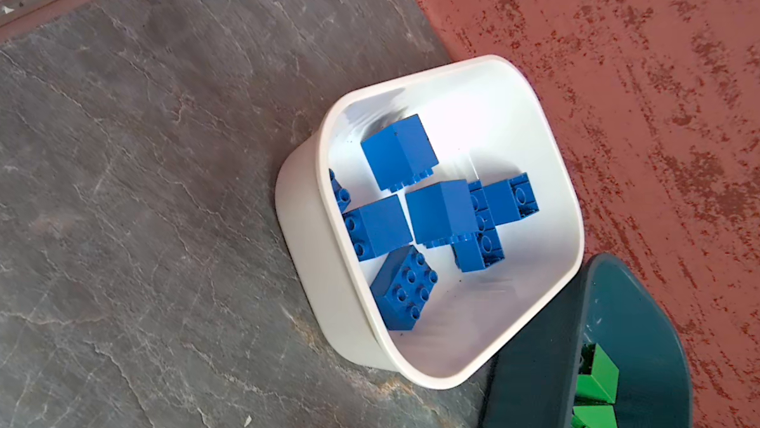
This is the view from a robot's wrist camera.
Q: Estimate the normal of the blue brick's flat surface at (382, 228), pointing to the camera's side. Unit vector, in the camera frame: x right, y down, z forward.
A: x=0.69, y=-0.22, z=-0.69
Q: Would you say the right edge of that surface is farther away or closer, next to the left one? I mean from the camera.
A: farther away
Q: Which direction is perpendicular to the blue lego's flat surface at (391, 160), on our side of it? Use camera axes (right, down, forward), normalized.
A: x=-0.54, y=0.35, z=-0.76
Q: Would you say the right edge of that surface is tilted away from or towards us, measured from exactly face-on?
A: towards us
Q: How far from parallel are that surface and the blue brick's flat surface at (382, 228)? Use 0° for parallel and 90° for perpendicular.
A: 86 deg
